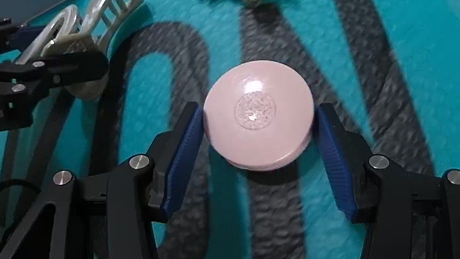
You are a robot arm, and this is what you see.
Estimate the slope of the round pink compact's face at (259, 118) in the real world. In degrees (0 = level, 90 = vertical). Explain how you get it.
Normal (right, down, forward): (-0.30, -0.25, -0.92)
Up: (-0.30, -0.27, -0.92)
Result: 1 deg.

